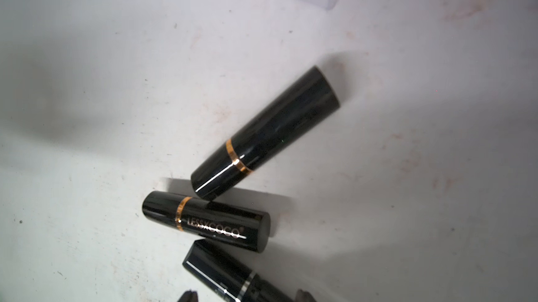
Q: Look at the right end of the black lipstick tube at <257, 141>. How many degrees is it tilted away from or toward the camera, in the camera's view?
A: 19 degrees toward
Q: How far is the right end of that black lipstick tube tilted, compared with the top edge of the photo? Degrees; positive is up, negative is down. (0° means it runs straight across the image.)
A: 38
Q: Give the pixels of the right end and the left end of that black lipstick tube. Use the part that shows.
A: <329, 84> and <194, 191>
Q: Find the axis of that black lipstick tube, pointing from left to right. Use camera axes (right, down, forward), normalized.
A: (0.79, -0.55, -0.27)
